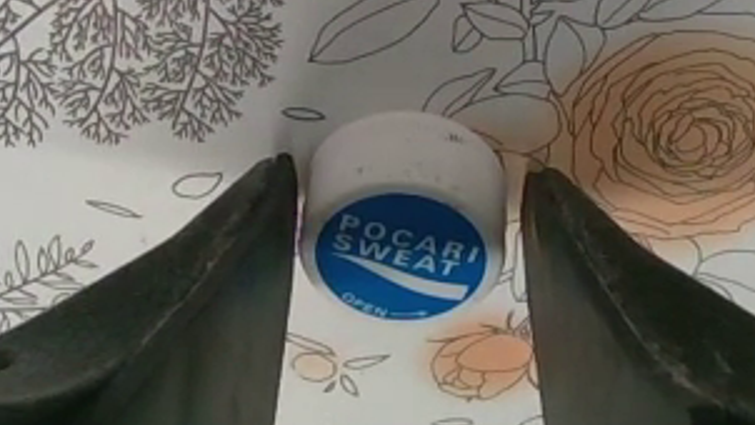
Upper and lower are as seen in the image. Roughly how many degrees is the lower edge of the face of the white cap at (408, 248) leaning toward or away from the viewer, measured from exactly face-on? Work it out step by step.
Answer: Normal (right, down, forward): [-0.06, 0.63, -0.77]
Result: 41 deg away
